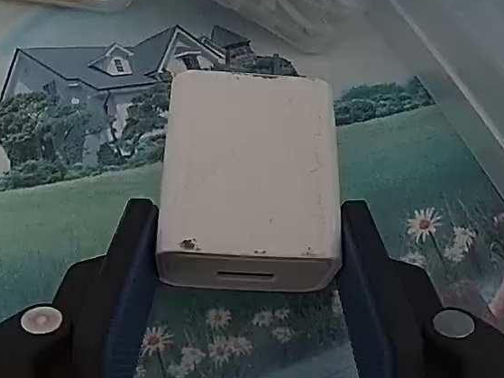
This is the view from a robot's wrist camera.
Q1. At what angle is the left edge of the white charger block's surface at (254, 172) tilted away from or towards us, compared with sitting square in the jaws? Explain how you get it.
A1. Normal (right, down, forward): (0.07, -0.44, -0.90)
Line between the fingertips: (1.00, 0.00, 0.03)
Result: towards by 3°

